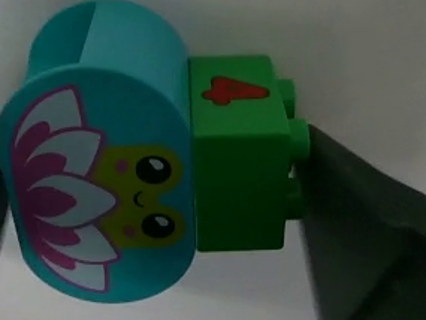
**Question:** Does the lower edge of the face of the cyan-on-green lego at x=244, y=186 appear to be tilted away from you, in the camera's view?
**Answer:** yes

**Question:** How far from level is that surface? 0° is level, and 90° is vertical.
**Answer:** 6°

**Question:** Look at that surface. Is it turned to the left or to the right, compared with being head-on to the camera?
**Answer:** right

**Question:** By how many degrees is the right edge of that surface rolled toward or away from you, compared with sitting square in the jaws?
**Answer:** 4° away

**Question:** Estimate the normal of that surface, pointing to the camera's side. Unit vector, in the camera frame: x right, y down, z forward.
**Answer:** (0.13, 0.56, -0.82)

